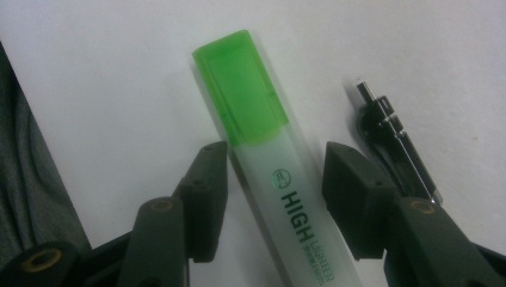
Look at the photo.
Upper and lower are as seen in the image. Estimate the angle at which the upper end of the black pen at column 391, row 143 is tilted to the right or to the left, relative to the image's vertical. left by 29°
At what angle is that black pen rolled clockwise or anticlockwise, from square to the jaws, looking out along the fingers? anticlockwise by 30°
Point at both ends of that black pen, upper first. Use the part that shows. column 358, row 84 and column 427, row 208
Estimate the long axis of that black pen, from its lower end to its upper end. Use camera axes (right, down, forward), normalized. (-0.48, -0.88, 0.04)
